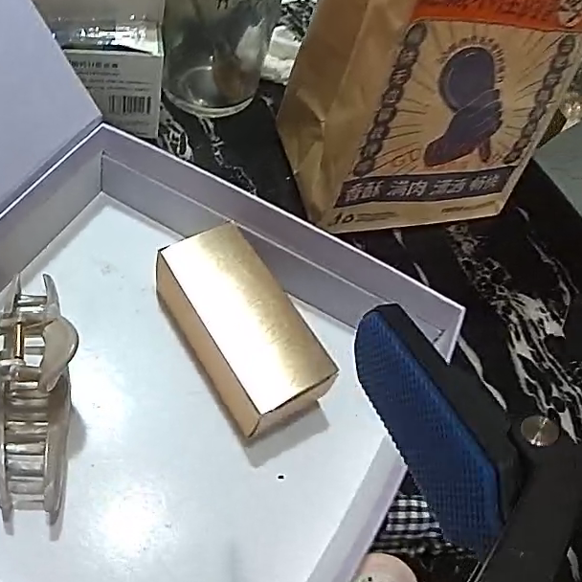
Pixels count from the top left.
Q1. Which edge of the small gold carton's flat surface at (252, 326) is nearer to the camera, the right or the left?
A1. Left.

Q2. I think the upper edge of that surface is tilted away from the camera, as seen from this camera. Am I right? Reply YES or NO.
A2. YES

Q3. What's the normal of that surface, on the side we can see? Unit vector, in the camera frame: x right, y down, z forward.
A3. (0.20, -0.49, -0.85)

